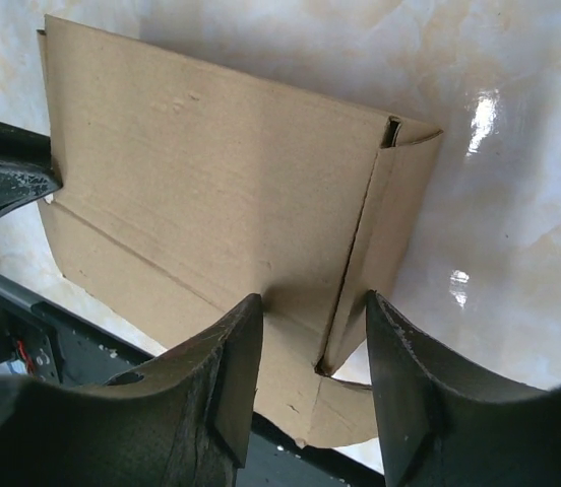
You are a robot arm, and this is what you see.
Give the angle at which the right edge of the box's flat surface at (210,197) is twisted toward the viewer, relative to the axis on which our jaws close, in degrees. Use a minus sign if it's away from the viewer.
31
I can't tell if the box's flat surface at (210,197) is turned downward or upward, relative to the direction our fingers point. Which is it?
Up.
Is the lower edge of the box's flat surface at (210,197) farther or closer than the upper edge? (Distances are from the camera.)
Farther.
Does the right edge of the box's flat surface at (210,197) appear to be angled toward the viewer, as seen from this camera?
Yes.
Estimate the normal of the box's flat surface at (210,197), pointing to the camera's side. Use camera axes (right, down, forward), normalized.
x=-0.60, y=0.24, z=-0.76
